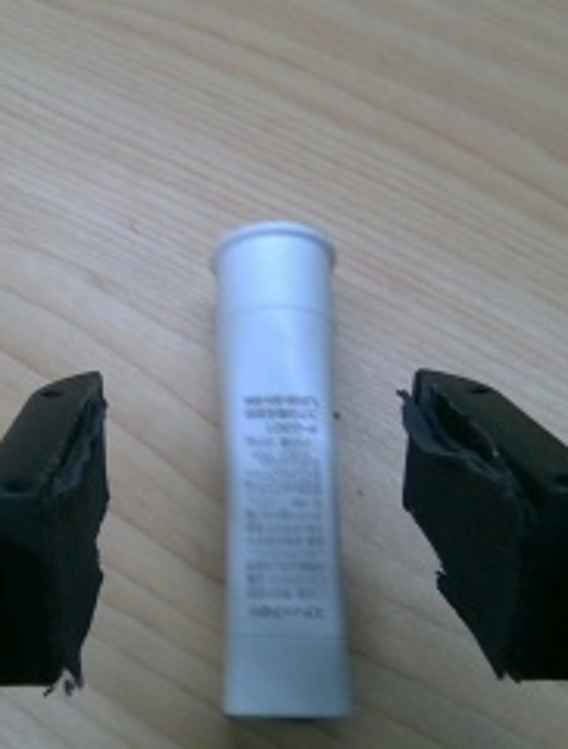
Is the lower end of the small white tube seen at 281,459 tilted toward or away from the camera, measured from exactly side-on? toward the camera
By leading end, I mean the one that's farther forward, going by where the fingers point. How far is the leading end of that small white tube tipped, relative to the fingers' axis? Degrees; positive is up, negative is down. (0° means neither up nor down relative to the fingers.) 50
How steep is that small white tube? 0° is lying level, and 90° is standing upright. 2°
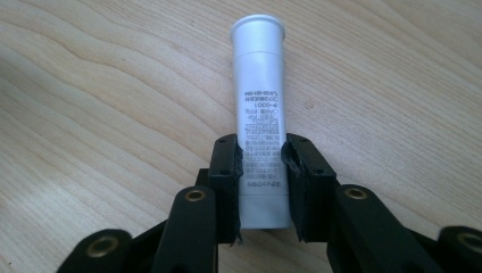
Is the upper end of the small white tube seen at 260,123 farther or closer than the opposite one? farther
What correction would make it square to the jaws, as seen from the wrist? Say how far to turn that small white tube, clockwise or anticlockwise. turn it clockwise by 2°
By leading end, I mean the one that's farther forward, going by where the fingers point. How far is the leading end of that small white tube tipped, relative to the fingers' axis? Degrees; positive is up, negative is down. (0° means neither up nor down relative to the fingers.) 59
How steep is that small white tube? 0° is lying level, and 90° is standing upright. 4°
